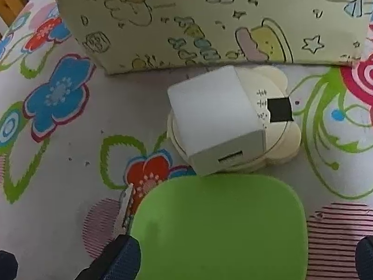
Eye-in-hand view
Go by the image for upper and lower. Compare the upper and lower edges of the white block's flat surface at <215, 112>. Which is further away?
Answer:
Upper.
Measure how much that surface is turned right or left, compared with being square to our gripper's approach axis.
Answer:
Left by 6 degrees.
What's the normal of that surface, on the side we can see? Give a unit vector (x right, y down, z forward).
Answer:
[-0.27, -0.47, -0.84]
